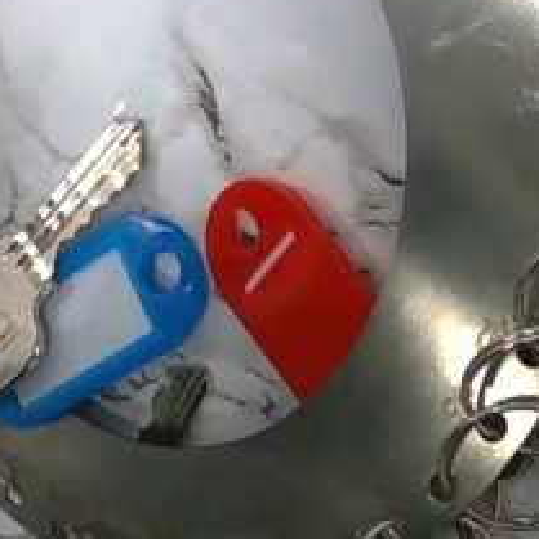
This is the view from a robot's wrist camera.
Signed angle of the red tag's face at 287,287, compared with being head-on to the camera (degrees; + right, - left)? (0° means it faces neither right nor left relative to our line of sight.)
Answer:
-34
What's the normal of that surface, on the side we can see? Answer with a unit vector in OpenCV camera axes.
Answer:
x=-0.57, y=0.14, z=-0.81
